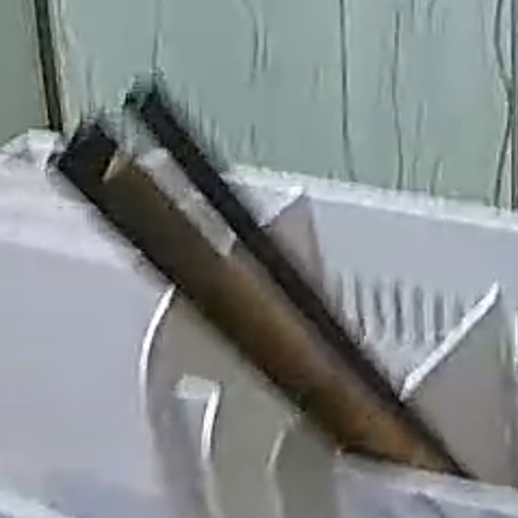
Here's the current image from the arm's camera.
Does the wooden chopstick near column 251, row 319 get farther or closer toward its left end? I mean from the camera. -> closer
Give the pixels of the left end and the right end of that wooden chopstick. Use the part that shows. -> column 64, row 142 and column 443, row 492
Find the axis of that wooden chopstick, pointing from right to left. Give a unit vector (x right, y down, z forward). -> [-0.67, -0.64, -0.38]
